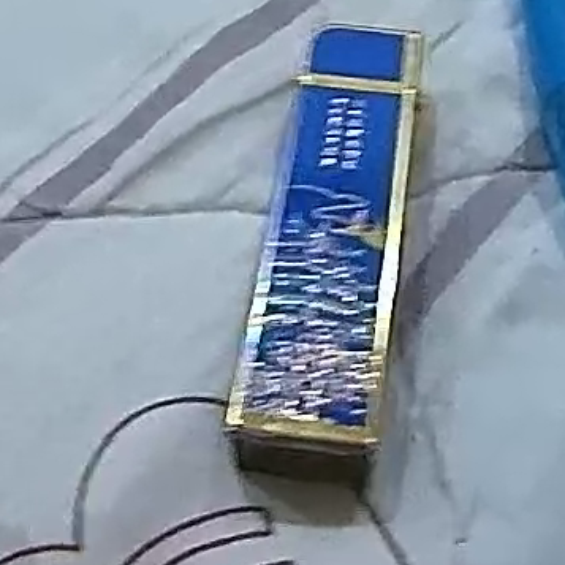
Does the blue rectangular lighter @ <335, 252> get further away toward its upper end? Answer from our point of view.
Yes
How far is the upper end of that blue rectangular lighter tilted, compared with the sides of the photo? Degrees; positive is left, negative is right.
-10
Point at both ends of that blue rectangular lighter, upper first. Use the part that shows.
<373, 28> and <296, 475>
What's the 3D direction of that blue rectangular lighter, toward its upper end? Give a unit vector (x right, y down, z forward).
x=0.17, y=-0.84, z=0.51
